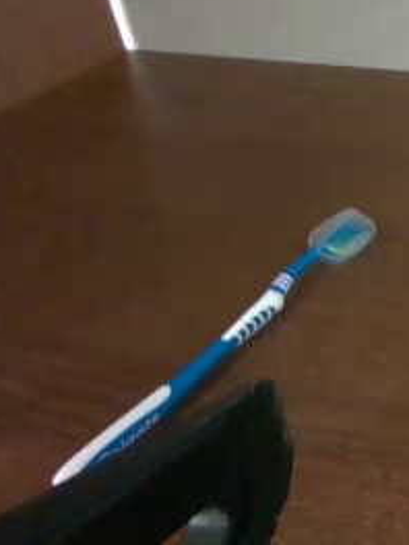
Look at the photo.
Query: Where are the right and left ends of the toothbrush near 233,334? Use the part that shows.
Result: 364,213 and 63,492
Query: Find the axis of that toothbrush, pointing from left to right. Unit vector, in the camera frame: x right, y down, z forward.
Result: (0.64, -0.57, 0.52)
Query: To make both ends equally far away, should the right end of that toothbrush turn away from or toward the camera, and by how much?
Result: turn it 31 deg toward the camera
